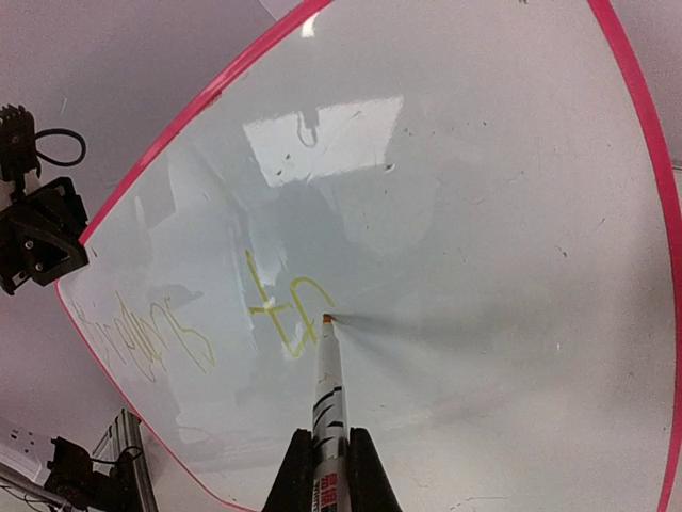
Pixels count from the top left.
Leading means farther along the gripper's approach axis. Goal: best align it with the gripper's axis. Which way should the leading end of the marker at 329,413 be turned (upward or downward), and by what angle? turn it up by 4°
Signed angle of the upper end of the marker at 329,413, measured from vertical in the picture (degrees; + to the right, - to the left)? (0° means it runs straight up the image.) -1
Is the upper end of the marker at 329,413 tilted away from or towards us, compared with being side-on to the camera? away
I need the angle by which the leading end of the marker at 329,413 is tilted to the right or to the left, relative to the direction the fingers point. left by 1°
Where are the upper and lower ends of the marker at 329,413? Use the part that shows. 328,315 and 330,511
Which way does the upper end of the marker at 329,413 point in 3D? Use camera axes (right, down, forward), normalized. x=-0.03, y=-0.38, z=0.93
